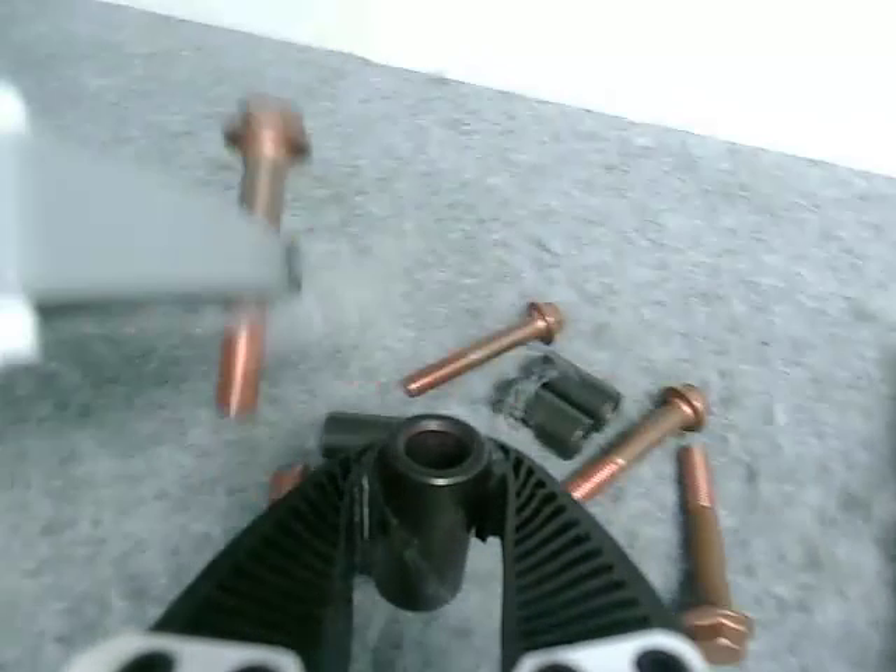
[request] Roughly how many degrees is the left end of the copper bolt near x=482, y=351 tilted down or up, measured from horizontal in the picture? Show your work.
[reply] Ends: left x=404, y=390; right x=560, y=311
Result: 27° down
